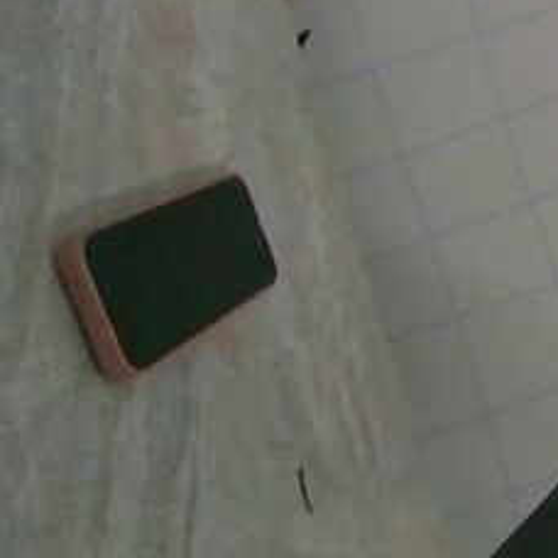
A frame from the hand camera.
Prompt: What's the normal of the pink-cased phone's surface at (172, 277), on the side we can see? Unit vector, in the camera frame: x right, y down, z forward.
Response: [0.82, -0.29, -0.49]

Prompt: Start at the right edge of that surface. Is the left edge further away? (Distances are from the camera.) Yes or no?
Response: no

